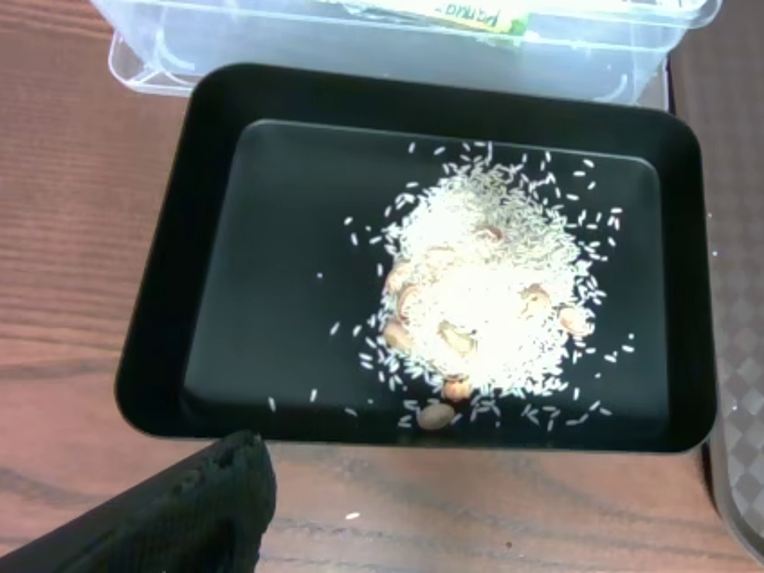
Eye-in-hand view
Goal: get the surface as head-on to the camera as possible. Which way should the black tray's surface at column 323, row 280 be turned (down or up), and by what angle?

Turn it 16° down.

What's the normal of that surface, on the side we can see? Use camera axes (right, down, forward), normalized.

x=-0.10, y=-0.26, z=-0.96

